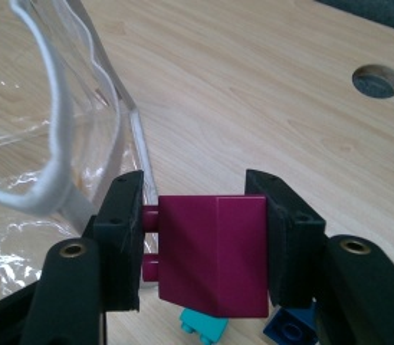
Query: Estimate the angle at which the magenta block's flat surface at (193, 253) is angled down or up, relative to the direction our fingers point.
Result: up by 18 degrees
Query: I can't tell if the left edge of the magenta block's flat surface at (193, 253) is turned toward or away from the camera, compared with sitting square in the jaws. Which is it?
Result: away
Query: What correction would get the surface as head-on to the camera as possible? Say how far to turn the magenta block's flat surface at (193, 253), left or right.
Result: turn it right by 22 degrees
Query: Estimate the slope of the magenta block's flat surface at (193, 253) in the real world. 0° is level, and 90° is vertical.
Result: 32 degrees
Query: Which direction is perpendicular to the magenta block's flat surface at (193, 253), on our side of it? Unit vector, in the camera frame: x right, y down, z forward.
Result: [-0.35, 0.00, -0.94]
